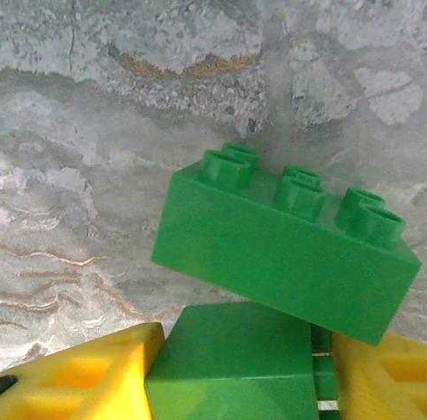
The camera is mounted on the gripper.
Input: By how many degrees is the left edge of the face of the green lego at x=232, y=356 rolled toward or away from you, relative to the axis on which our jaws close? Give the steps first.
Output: Normal (right, down, forward): [-0.15, -0.97, -0.21]
Line between the fingertips: [1.00, -0.02, -0.09]
Result: away by 6°
